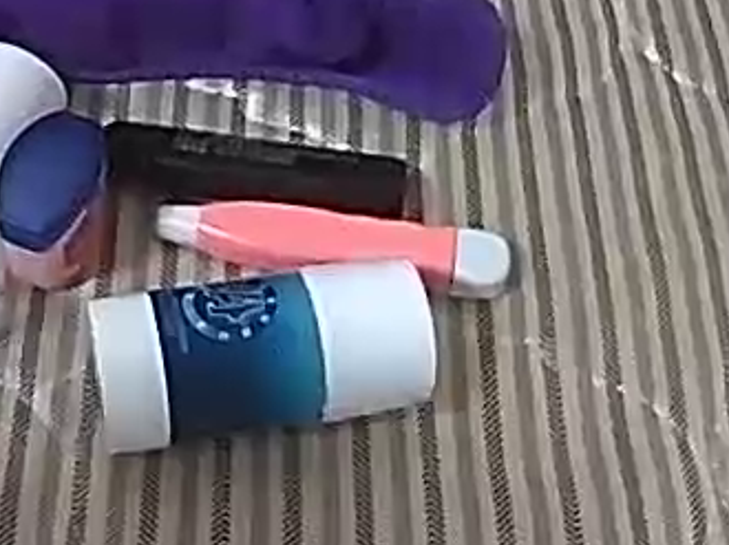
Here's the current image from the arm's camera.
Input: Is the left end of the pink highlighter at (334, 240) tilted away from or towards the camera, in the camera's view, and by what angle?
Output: Towards by 1 deg
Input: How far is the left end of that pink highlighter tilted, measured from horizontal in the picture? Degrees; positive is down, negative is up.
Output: -6
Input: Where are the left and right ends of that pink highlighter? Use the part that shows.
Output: (154, 221) and (514, 257)
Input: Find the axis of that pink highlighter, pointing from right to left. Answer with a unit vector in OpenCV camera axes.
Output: x=-0.99, y=-0.10, z=-0.04
